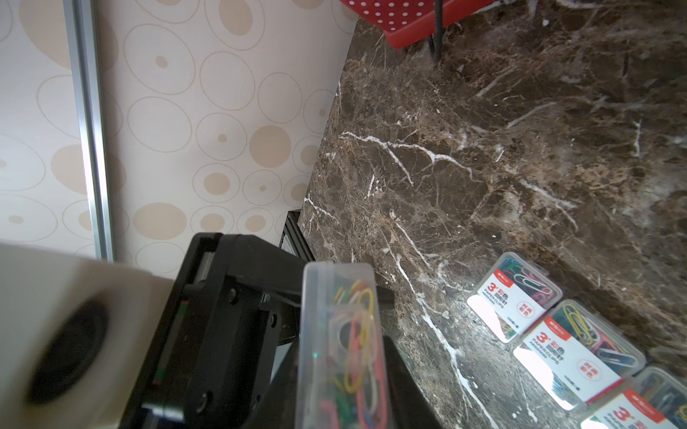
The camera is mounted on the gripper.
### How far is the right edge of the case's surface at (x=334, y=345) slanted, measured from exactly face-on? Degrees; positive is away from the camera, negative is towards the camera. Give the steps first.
Normal (right, down, forward): (0.03, -0.54, -0.84)
Result: 0

